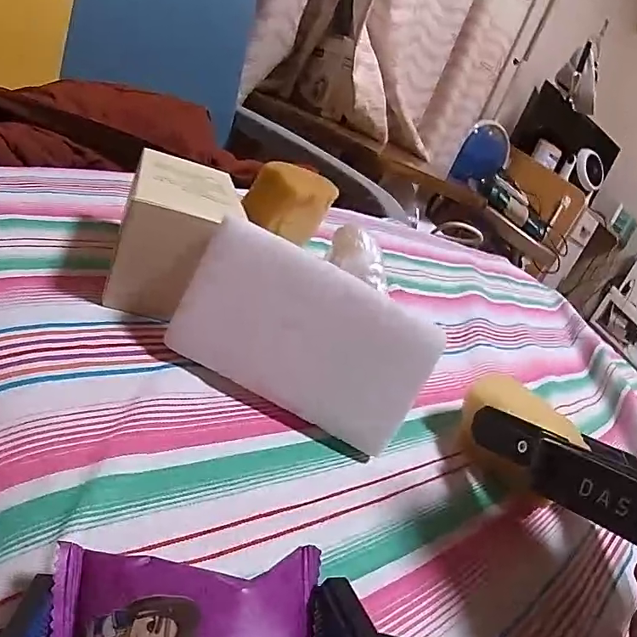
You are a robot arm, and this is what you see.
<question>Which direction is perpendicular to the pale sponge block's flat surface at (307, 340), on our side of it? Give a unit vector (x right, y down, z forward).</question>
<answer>(0.04, 0.09, -1.00)</answer>
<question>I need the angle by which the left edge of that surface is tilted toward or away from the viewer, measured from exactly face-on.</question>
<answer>toward by 1°</answer>
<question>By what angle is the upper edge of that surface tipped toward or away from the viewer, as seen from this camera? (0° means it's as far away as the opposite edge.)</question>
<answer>toward by 8°</answer>
